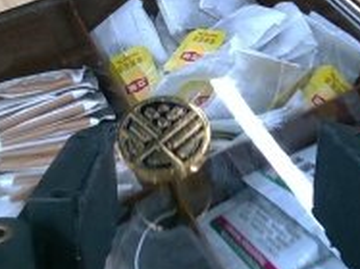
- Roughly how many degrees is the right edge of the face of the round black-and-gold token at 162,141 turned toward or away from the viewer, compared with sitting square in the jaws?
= Toward by 6 deg.
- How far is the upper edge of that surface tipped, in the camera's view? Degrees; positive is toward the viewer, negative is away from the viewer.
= -32
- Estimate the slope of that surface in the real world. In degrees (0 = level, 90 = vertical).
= 3 deg.
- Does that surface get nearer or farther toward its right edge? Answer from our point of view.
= Nearer.
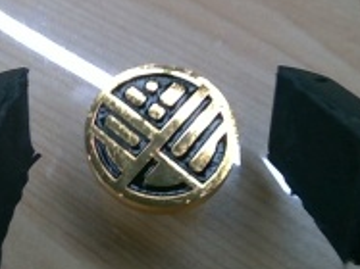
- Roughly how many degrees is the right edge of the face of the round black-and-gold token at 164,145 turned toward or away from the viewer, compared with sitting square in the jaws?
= Toward by 3 deg.
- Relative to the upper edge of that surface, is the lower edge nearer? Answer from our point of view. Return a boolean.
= True
